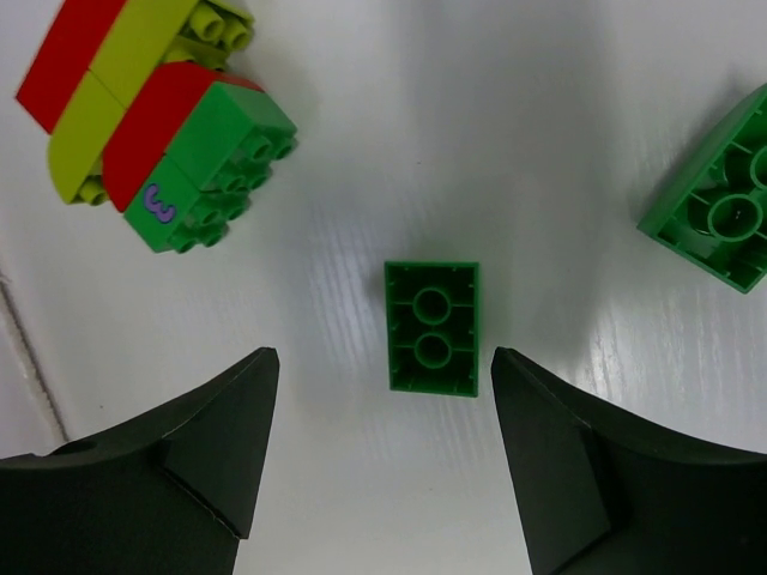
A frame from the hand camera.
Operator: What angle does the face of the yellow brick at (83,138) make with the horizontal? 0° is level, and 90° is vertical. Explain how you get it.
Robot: Normal (right, down, forward): (-0.28, 0.26, -0.93)
Up: (-0.28, 0.24, -0.93)
Result: 1°
